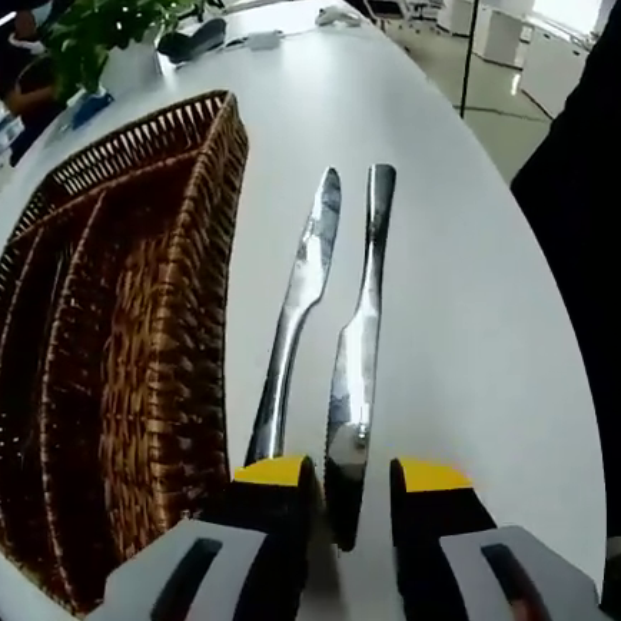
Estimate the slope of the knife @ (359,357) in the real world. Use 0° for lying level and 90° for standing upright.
0°
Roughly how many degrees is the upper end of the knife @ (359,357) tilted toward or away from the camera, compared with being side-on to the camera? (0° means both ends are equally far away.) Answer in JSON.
{"direction": "away", "degrees": 25}
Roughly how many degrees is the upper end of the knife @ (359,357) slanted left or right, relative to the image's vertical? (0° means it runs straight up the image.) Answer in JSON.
{"direction": "right", "degrees": 8}
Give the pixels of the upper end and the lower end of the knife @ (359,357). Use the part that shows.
(383,164) and (333,548)
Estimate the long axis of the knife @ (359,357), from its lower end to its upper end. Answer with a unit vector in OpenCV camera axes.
(0.19, -0.90, 0.39)
